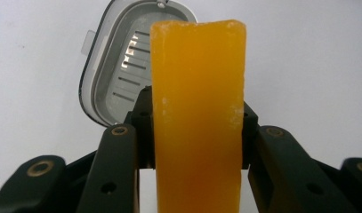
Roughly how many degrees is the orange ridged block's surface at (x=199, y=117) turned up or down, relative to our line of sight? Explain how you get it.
Normal (right, down, forward): (0.07, 0.16, -0.98)
Result: 12 deg down.
